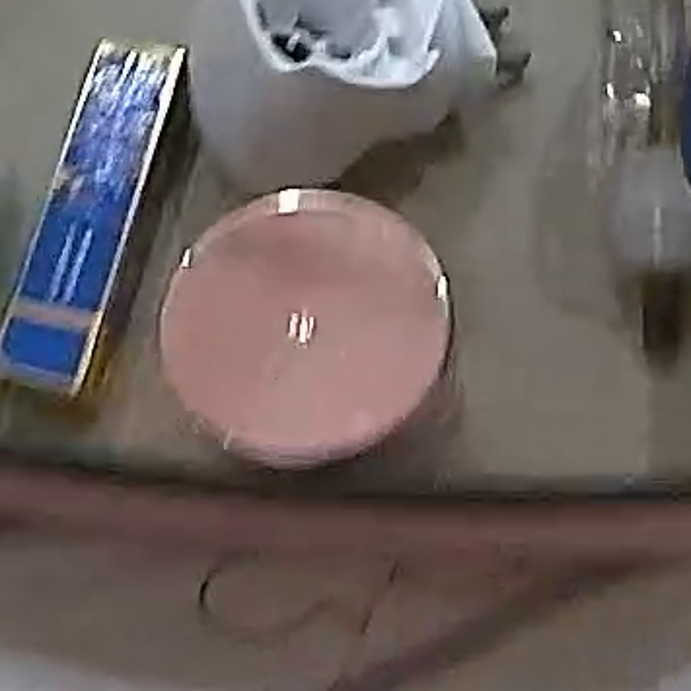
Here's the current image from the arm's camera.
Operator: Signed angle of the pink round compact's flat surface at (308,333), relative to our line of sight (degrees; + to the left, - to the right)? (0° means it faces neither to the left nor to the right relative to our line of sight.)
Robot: 8
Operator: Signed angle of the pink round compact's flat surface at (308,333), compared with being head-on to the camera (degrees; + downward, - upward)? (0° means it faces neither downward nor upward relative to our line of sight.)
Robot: -17
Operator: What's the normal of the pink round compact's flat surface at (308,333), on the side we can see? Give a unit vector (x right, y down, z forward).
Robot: [-0.10, -0.27, -0.96]
